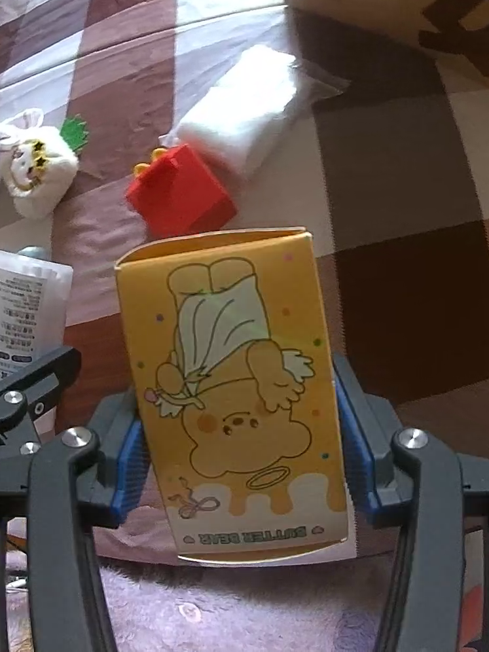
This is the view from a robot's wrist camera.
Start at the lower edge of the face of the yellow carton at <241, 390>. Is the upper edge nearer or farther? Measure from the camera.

nearer

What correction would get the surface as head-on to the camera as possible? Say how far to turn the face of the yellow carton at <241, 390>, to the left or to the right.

turn it right by 2 deg

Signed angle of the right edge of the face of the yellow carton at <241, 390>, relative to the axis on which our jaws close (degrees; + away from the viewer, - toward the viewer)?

-2

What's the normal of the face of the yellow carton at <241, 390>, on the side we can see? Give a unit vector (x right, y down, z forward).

[-0.03, 0.11, -0.99]

